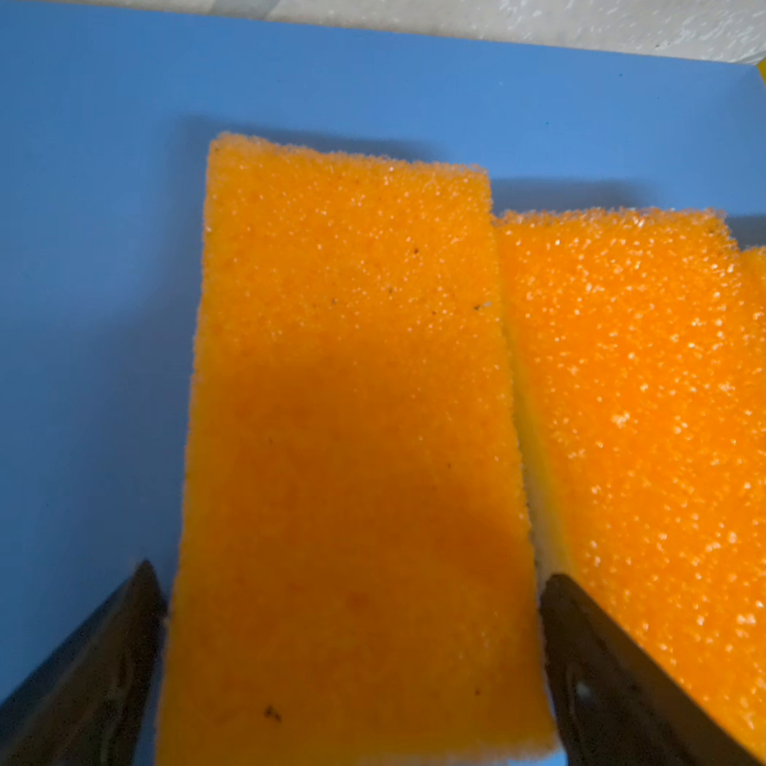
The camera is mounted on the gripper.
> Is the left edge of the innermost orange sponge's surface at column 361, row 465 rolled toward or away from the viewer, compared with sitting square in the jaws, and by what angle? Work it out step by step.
Normal (right, down, forward): [0.26, -0.27, -0.93]
Line between the fingertips: [1.00, -0.01, 0.08]
Result: 11° toward the viewer.
